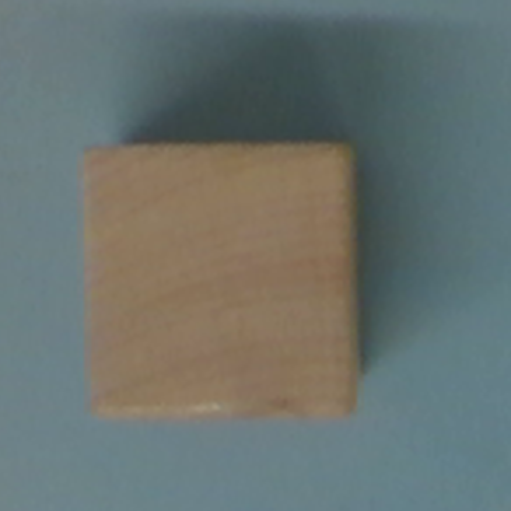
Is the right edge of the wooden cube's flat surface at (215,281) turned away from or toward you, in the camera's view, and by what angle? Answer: Toward by 5°
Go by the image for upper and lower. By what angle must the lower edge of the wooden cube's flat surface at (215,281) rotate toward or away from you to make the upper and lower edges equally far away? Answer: Turn it toward me by 4°
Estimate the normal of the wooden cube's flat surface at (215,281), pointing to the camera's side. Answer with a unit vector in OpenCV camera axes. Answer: [-0.08, 0.06, -1.00]
